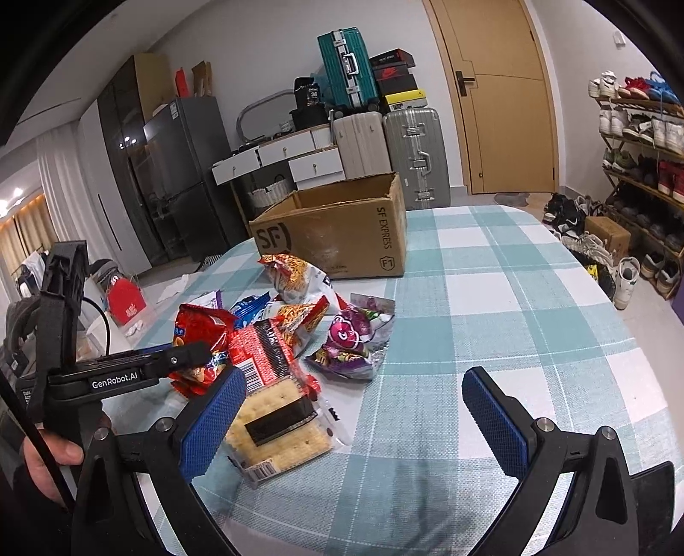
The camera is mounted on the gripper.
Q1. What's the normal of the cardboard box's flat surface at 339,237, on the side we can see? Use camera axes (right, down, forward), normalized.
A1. (-0.24, 0.53, -0.81)

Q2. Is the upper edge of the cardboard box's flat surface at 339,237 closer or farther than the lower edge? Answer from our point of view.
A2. closer

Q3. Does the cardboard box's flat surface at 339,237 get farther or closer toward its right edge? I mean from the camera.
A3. closer

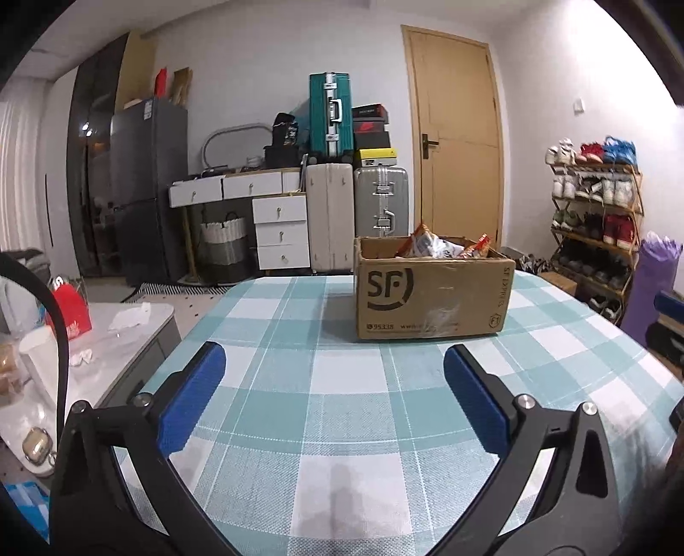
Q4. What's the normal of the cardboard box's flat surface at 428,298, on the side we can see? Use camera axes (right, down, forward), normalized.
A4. (-0.11, 0.34, -0.94)

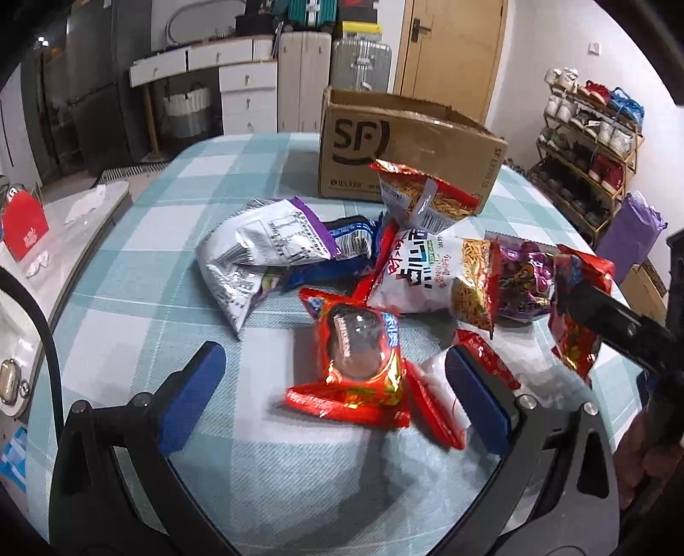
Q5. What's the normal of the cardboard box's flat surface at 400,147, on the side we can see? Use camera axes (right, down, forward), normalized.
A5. (-0.02, 0.75, -0.66)

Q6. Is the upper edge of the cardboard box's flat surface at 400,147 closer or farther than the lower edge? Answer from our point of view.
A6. closer

